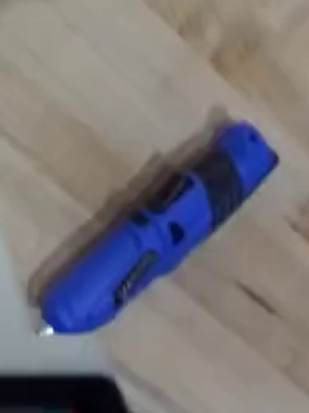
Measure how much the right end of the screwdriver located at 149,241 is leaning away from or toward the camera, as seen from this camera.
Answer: 6 deg away from the camera
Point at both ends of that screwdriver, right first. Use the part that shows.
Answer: 268,137 and 42,334
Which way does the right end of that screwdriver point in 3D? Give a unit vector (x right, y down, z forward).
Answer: x=0.70, y=-0.70, z=0.14
